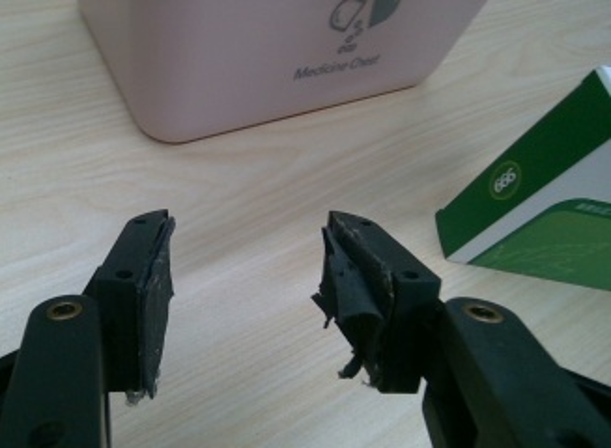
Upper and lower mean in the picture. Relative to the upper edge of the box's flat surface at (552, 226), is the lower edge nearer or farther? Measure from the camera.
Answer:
Farther
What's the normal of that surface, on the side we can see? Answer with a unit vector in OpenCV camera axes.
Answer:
x=-0.02, y=0.83, z=-0.56
